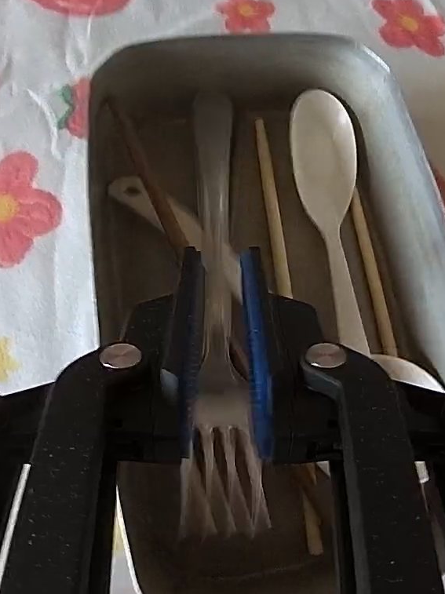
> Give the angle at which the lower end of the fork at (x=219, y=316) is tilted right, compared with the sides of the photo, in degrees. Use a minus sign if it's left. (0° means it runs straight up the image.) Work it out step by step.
Ends: lower (x=229, y=535); upper (x=211, y=93)
Result: 2
